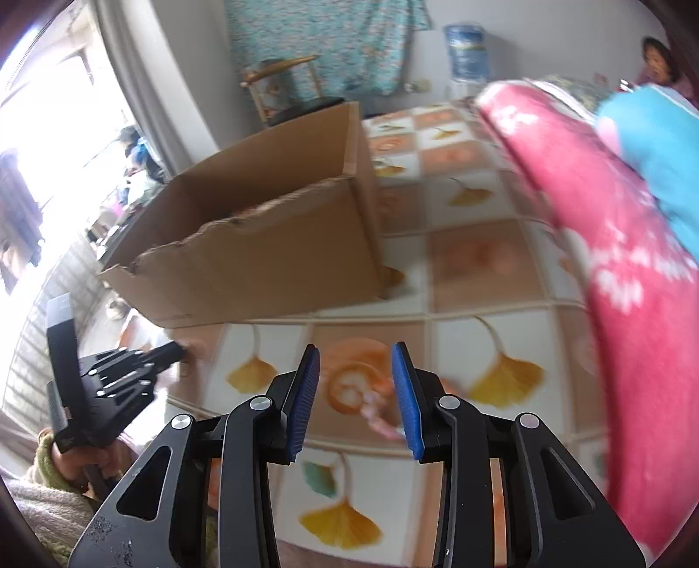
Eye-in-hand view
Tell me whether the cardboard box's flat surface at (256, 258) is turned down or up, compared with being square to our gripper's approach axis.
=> down
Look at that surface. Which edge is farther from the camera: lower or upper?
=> lower
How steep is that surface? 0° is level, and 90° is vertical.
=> 87°
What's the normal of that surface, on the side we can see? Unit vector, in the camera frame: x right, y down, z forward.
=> [-0.01, 0.74, -0.67]
